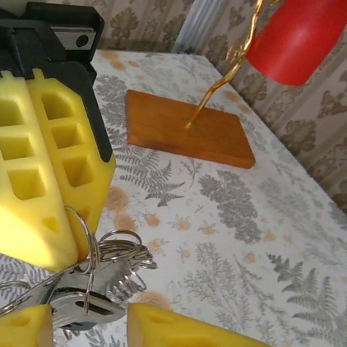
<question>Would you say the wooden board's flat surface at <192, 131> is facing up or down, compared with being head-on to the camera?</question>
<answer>up</answer>
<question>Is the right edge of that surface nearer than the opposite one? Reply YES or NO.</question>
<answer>NO</answer>
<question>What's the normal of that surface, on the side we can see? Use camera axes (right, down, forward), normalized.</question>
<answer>[0.41, -0.63, -0.66]</answer>
